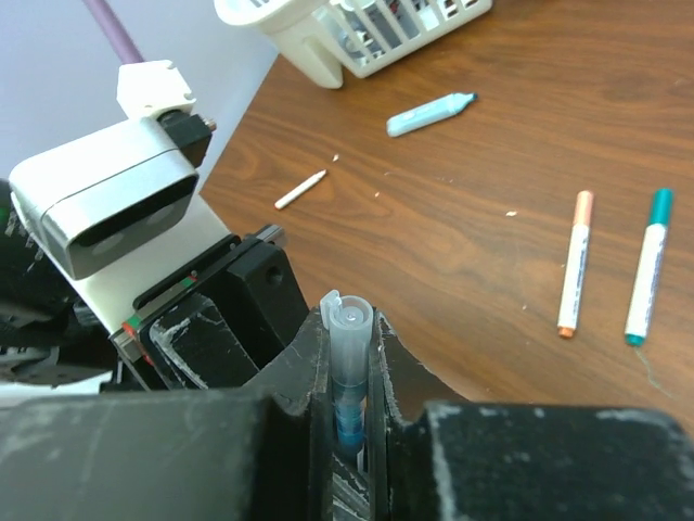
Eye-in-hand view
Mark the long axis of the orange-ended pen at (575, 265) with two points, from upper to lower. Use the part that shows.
(587, 190) and (564, 337)
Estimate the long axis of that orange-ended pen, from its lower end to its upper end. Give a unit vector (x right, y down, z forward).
x=0.25, y=-0.95, z=0.19
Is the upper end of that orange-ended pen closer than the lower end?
no
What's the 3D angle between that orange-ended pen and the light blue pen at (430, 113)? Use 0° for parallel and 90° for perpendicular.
72°
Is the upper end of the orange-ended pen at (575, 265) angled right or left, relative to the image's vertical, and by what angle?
right by 9°
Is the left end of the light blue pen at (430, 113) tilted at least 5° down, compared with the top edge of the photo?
yes
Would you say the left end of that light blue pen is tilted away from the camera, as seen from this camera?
yes
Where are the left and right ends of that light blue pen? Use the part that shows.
(386, 130) and (476, 96)
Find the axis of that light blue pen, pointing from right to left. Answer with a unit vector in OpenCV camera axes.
x=-0.85, y=0.20, z=0.48
